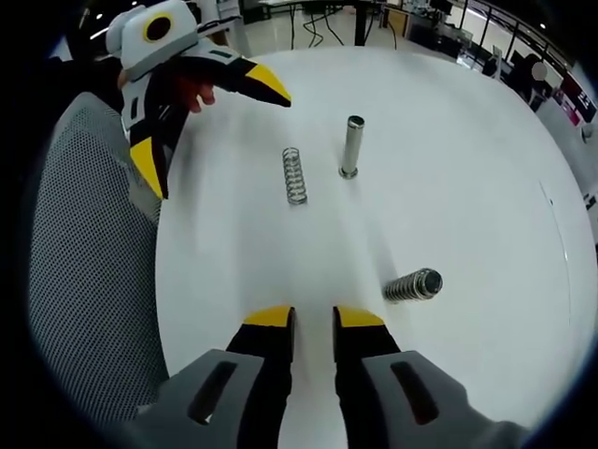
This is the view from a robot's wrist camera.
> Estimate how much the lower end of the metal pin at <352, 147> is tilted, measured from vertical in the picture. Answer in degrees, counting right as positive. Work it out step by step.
Ends: lower <346, 179>; upper <357, 115>
Result: -9
